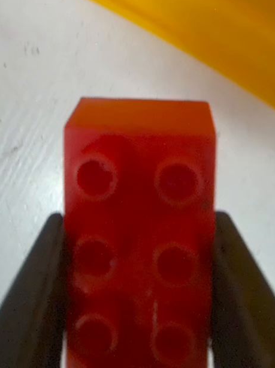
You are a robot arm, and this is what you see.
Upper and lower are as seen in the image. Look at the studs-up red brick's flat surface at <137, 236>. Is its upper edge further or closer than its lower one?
Closer
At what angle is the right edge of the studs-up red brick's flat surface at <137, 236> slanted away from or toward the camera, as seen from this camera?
2° toward
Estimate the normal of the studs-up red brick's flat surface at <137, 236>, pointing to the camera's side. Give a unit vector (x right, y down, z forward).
x=-0.03, y=0.42, z=-0.91
